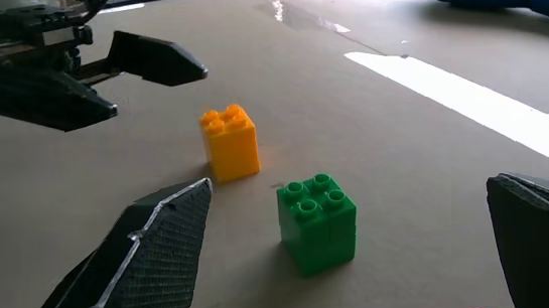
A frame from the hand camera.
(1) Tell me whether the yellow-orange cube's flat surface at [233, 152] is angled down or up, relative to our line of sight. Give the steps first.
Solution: Normal (right, down, forward): (0.31, 0.52, -0.79)
Result: down
